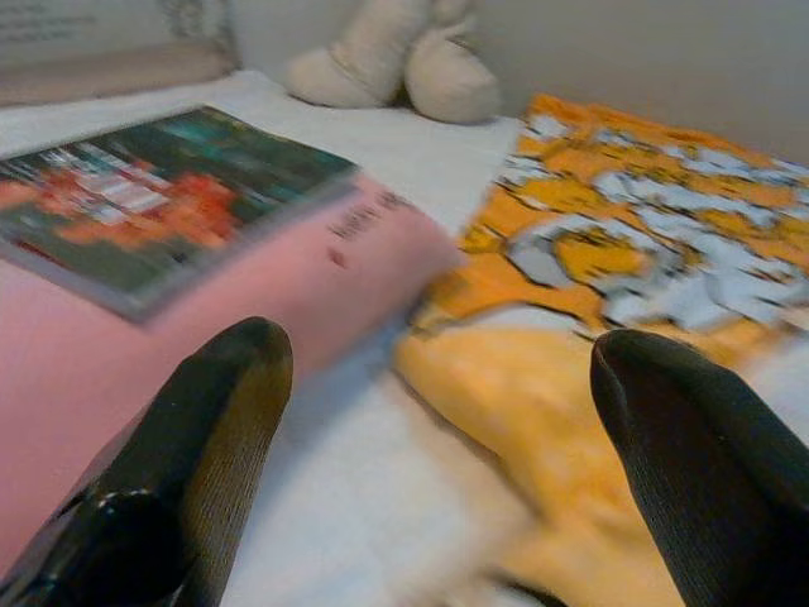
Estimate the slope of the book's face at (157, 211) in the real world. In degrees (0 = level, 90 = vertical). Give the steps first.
Normal (right, down, forward): (0.21, -0.76, -0.62)
Up: (0.08, -0.84, -0.53)
Result: 10°
